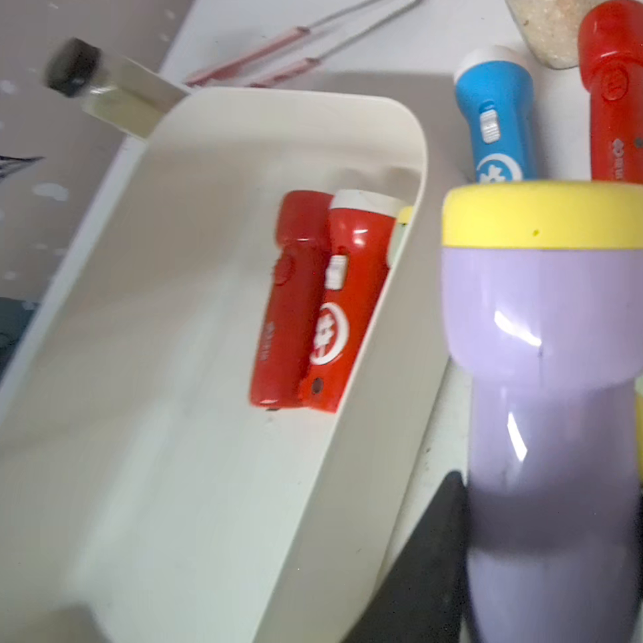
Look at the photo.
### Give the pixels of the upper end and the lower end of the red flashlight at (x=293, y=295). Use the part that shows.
(x=312, y=190) and (x=273, y=409)

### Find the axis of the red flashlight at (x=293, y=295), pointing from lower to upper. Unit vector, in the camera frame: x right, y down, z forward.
x=0.12, y=-0.99, z=0.08

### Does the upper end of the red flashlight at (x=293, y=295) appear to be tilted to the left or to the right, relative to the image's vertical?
right

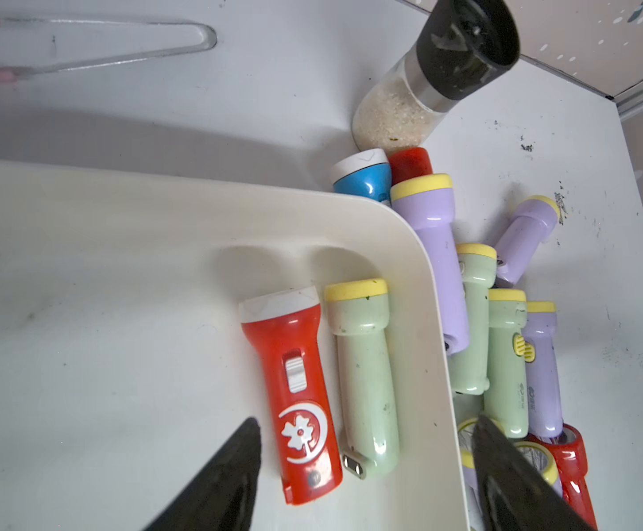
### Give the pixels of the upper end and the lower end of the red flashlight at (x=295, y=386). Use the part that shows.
(x=277, y=292) and (x=317, y=498)

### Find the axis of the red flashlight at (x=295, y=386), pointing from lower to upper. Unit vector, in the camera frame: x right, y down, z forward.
x=-0.19, y=-0.98, z=-0.05

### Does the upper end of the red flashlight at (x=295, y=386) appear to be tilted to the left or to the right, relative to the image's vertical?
left

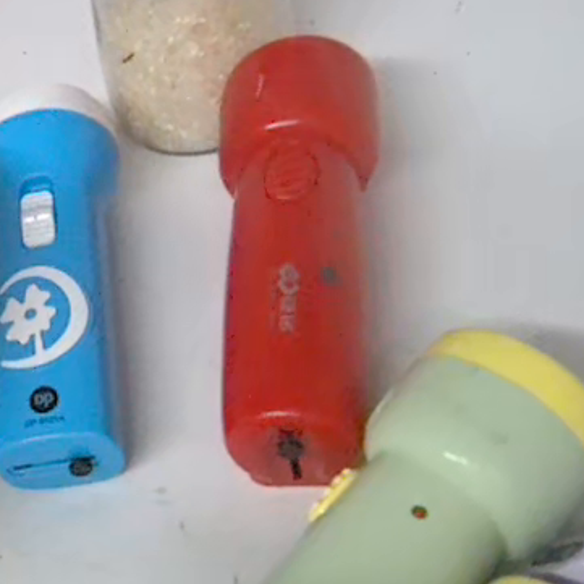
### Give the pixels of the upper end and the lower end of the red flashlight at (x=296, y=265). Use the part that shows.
(x=303, y=36) and (x=289, y=485)

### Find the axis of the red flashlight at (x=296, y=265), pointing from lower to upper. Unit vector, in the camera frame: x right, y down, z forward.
x=0.02, y=-0.81, z=0.59

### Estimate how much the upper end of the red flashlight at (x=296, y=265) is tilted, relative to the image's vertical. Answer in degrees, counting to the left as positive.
-2

